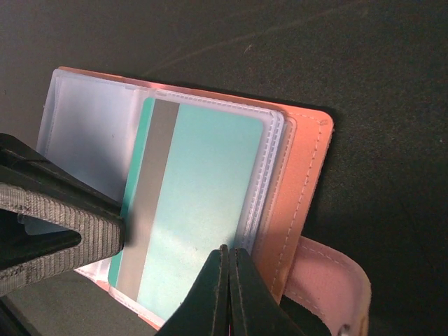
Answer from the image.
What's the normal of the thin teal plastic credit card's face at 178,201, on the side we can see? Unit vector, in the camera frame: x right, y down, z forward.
(-0.44, -0.01, -0.90)
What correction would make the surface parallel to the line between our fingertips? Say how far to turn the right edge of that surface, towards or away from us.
Turn it 25 degrees away from us
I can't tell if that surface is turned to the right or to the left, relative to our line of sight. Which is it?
Left
